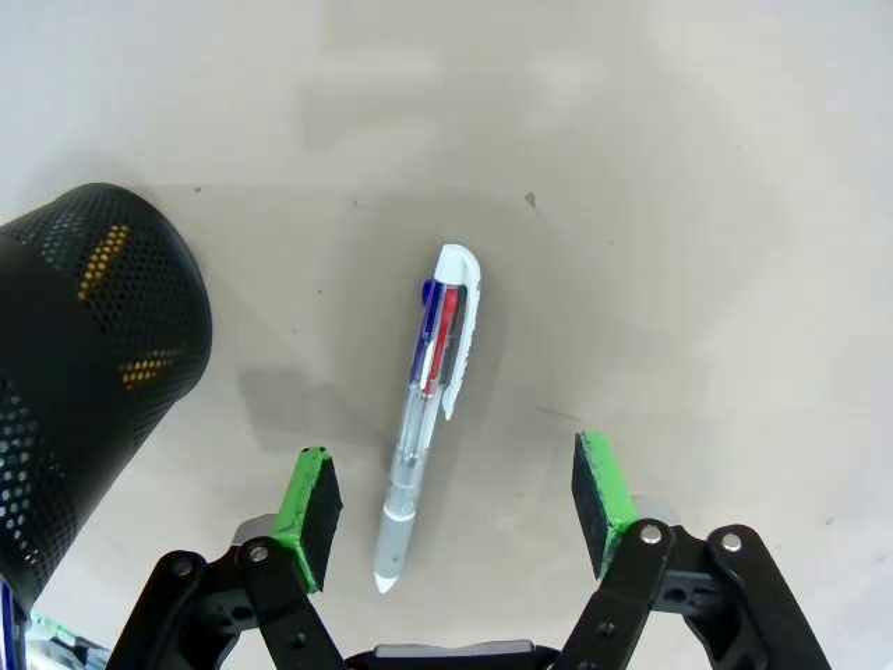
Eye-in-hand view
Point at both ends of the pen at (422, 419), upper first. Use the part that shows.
(466, 247) and (379, 591)
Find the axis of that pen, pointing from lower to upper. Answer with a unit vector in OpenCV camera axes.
(0.22, -0.87, -0.44)
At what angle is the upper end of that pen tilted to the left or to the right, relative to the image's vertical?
14° to the right
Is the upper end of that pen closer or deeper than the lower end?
closer
